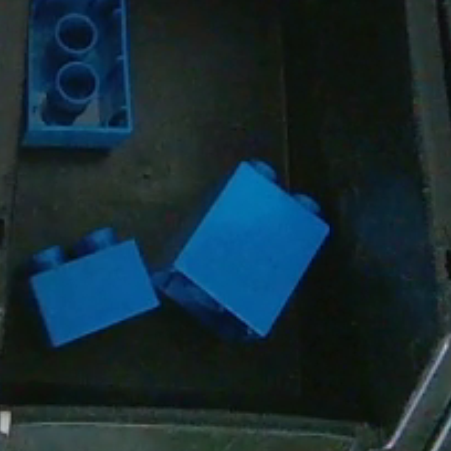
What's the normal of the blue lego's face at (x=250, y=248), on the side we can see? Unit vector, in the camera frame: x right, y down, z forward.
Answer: x=0.34, y=-0.16, z=-0.93
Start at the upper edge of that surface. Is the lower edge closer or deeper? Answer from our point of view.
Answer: closer
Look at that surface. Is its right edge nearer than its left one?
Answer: no
